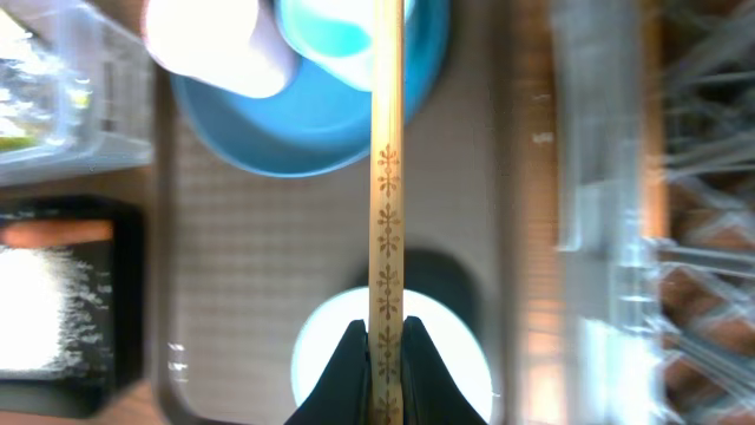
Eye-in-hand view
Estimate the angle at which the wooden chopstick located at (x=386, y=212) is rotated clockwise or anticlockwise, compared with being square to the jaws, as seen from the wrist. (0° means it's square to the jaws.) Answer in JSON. {"direction": "none", "degrees": 0}
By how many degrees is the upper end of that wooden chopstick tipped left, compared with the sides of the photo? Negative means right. 0
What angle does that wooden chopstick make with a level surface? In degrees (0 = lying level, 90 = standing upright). 5 degrees
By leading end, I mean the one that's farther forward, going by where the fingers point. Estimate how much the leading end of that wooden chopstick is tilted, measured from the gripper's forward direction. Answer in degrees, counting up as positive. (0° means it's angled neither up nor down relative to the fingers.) 58
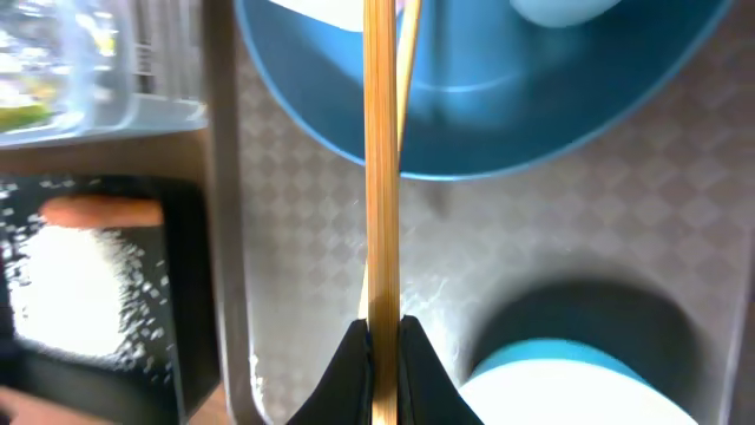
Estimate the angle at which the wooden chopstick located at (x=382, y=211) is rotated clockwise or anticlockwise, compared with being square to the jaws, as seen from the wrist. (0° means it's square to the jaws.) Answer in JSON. {"direction": "anticlockwise", "degrees": 2}
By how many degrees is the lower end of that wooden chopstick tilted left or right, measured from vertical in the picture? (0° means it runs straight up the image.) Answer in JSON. {"direction": "right", "degrees": 1}
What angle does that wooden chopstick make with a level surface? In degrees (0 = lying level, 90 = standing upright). 7 degrees
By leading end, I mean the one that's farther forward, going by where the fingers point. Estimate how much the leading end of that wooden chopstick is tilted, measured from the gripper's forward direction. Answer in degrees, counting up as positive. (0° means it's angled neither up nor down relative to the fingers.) 67
